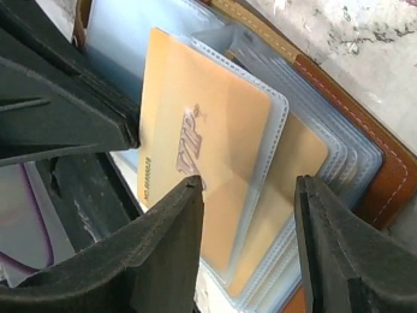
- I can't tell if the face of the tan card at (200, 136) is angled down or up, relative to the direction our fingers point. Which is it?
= up
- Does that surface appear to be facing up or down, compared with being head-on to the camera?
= down
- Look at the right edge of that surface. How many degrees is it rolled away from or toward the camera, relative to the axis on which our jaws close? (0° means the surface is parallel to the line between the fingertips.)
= toward by 34 degrees
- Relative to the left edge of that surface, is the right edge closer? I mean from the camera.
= yes
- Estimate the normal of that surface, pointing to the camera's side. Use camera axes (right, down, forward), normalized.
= [-0.66, 0.39, -0.65]
